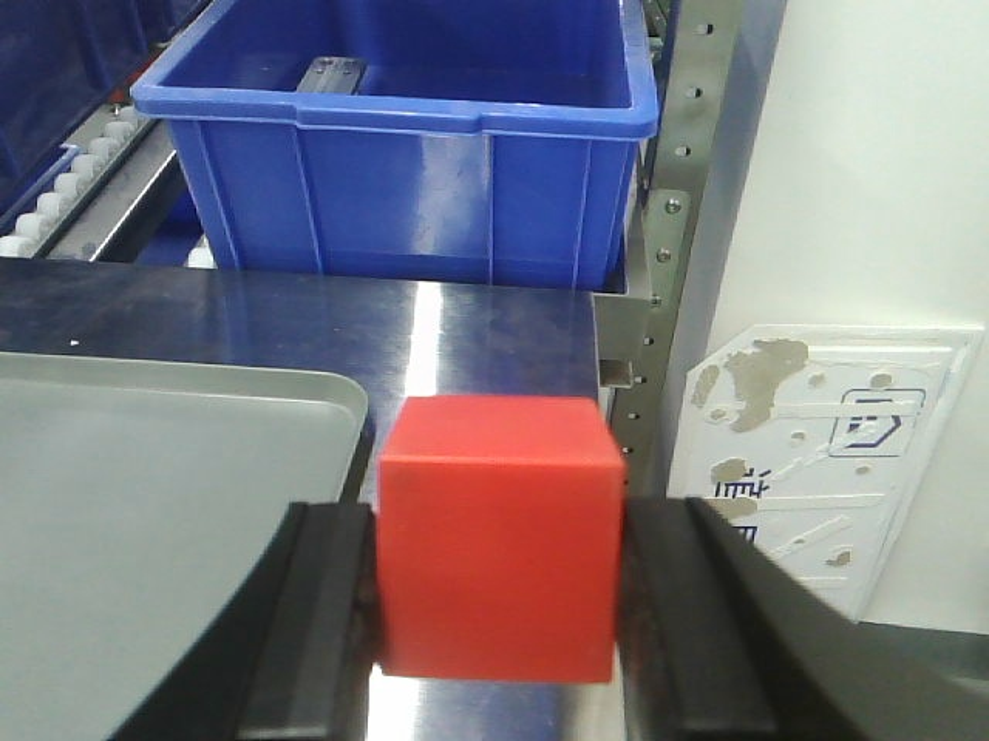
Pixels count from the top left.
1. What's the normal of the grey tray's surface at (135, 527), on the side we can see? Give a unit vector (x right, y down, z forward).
(0.03, -0.79, -0.62)
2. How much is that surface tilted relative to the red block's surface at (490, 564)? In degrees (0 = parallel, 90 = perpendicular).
70°
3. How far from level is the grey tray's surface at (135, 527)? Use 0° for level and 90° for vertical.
2°
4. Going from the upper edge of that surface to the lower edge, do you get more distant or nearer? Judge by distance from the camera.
nearer
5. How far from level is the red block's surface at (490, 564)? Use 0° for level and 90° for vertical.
72°
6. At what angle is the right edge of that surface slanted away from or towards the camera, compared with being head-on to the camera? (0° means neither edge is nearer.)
1° away
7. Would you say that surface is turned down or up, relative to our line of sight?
down
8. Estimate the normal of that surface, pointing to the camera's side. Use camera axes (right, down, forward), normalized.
(0.02, 0.31, -0.95)
